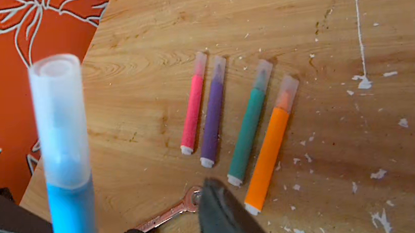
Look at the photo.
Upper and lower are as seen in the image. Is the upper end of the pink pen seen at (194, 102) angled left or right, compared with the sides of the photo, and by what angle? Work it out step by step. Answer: Ends: upper (202, 52); lower (187, 155)
Result: 8° right
